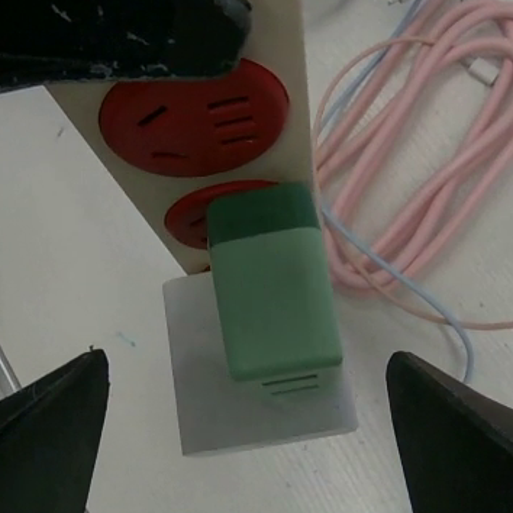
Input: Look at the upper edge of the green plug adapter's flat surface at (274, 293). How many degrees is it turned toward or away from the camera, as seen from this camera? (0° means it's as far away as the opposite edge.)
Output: 12° away.
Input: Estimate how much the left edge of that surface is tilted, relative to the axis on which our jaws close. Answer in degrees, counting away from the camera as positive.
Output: 10
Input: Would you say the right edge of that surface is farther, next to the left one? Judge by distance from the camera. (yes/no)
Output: No.
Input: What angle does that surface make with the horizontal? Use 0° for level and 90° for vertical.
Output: 12°.
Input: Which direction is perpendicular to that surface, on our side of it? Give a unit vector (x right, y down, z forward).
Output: x=-0.17, y=-0.27, z=-0.95
